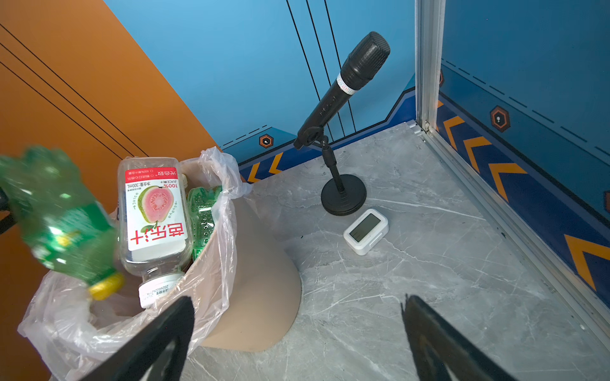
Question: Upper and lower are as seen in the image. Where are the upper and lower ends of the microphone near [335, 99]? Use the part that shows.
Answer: [382, 37] and [296, 149]

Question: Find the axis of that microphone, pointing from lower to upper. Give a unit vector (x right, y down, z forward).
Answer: (0.48, -0.40, -0.79)

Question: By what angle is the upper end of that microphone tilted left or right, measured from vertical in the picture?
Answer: 38 deg right

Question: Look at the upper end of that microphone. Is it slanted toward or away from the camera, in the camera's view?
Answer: Toward

